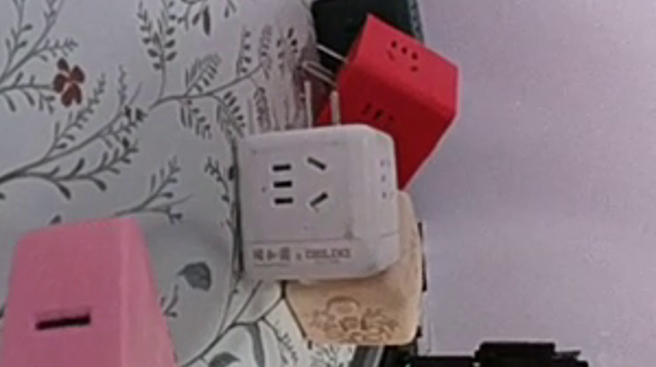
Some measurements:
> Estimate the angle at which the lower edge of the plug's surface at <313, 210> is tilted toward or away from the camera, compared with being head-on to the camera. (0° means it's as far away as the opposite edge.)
0 degrees
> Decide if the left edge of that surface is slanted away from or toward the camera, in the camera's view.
away
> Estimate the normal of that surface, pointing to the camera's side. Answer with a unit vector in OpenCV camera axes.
x=-0.25, y=-0.03, z=-0.97
